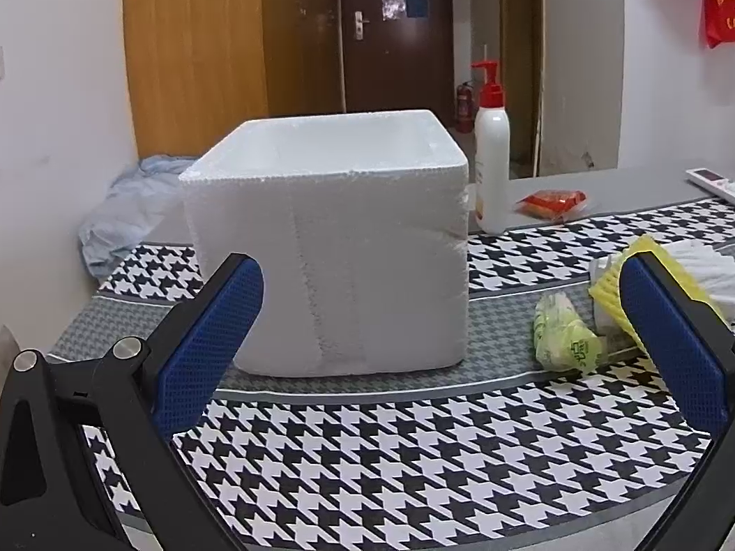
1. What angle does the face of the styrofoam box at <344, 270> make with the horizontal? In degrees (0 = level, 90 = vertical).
89°
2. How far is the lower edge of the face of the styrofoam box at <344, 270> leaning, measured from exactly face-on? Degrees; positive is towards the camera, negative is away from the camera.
-32
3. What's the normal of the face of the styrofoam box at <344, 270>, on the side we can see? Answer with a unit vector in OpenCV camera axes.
[0.02, 0.54, -0.84]
